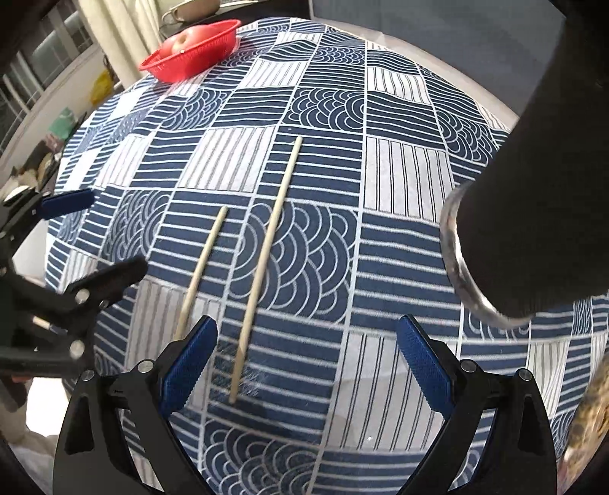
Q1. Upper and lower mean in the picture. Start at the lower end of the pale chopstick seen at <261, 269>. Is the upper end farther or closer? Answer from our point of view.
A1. farther

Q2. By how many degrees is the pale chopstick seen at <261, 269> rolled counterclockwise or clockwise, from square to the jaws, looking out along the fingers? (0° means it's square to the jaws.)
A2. 14° clockwise

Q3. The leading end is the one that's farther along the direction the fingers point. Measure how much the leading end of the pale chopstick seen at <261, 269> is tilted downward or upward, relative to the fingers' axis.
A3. 57° upward

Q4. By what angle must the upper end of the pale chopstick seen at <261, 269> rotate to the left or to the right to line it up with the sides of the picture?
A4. turn it 15° to the left

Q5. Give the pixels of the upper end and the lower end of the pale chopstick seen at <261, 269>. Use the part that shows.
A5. <300, 136> and <231, 403>

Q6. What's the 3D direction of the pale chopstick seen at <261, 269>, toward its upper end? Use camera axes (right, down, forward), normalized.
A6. (0.20, -0.92, 0.33)

